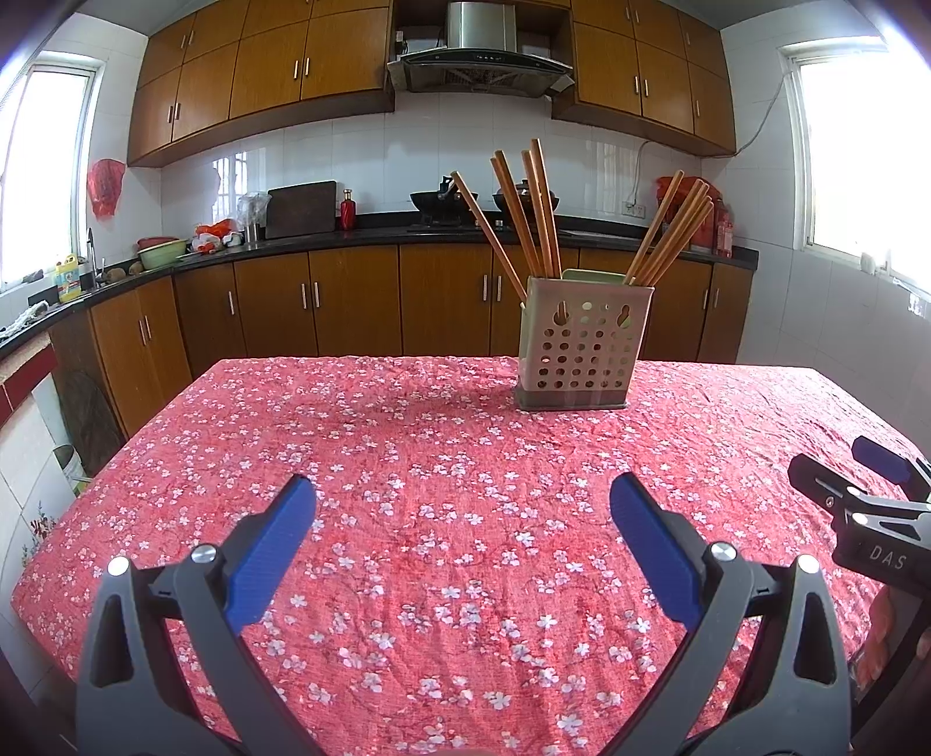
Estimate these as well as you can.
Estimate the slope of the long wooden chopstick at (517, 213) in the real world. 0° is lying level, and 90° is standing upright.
65 deg.

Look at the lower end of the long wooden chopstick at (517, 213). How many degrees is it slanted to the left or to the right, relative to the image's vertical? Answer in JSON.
{"direction": "right", "degrees": 19}

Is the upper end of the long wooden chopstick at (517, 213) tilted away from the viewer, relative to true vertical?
No.

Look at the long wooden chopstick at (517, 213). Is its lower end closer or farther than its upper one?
Farther.

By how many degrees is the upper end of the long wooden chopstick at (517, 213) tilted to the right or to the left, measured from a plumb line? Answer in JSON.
{"direction": "left", "degrees": 20}

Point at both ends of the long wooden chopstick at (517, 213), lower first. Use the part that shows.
(537, 277) and (494, 151)

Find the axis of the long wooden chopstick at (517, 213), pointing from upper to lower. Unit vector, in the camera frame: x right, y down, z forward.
x=0.35, y=0.73, z=0.58

